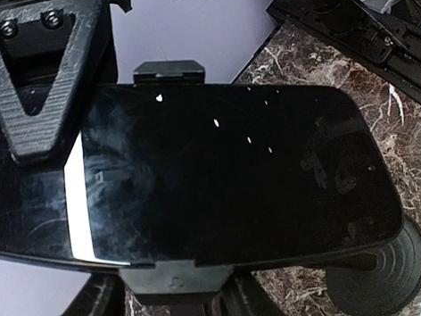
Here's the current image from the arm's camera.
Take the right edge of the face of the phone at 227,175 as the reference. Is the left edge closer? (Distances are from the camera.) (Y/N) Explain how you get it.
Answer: Normal (right, down, forward): x=0.11, y=-0.53, z=-0.84
Result: Y
